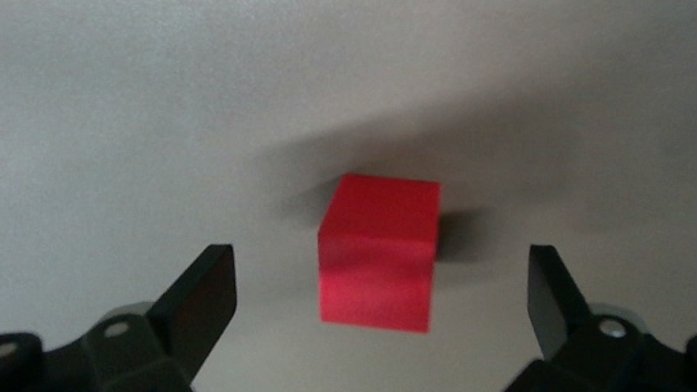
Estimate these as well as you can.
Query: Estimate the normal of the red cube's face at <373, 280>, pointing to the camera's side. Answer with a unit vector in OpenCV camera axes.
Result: [-0.23, 0.47, -0.85]
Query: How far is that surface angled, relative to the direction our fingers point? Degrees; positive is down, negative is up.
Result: 11
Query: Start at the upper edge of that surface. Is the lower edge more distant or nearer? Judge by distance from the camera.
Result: More distant.
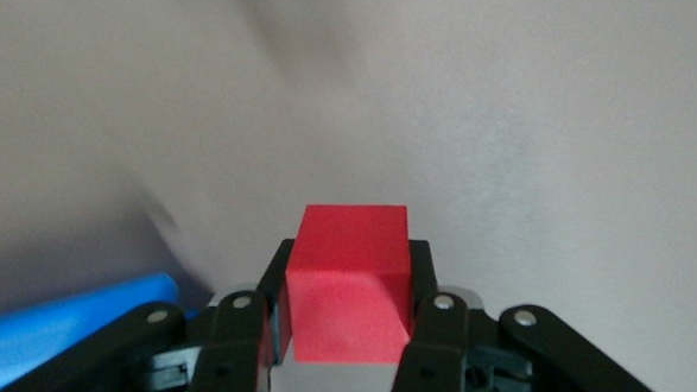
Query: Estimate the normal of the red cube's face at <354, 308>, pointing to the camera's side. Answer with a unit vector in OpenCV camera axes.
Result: [-0.08, 0.40, -0.91]
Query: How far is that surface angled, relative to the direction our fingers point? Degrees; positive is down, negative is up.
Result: 9
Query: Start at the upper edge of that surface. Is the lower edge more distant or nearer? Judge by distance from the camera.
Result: More distant.
